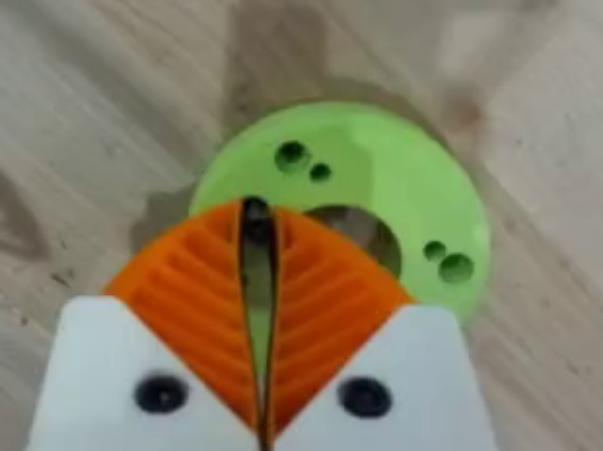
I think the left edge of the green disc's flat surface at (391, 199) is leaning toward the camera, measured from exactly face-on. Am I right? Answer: yes
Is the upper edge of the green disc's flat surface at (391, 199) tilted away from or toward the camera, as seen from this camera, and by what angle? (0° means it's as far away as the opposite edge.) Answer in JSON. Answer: {"direction": "toward", "degrees": 16}
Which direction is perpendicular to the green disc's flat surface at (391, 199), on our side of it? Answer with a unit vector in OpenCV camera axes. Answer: x=0.12, y=0.31, z=-0.94
